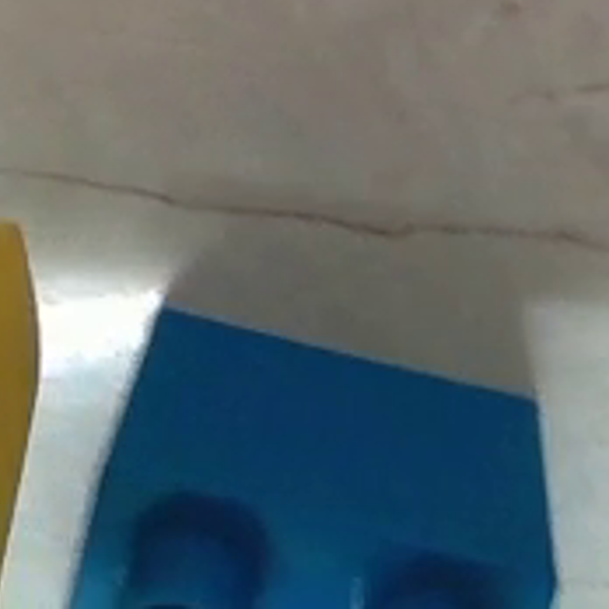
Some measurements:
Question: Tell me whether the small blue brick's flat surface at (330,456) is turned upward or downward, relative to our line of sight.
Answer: upward

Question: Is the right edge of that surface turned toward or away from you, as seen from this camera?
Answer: away from me

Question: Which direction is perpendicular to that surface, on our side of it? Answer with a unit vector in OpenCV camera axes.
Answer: [0.19, -0.76, -0.62]

